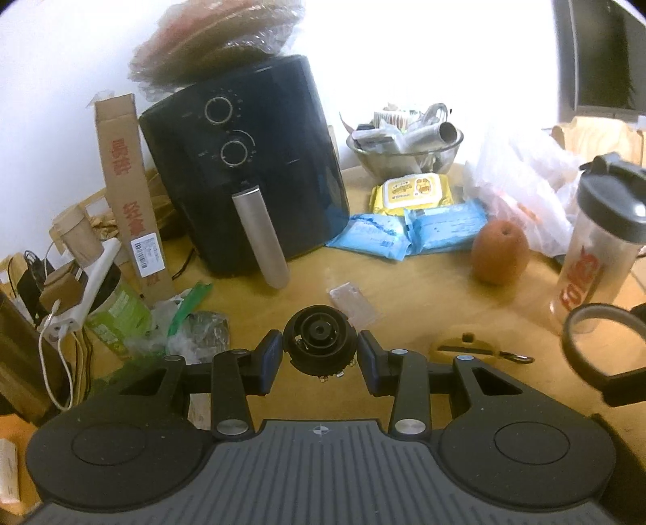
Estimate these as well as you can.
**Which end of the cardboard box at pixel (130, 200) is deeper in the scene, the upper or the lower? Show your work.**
Ends: lower (162, 300); upper (112, 97)
Axis, upper to lower (right, down, forward): [0.05, 0.87, 0.49]
Result: The lower end.

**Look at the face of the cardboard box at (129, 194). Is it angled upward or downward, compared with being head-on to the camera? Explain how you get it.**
Normal (right, down, forward): [0.60, 0.37, -0.71]
Result: Downward.

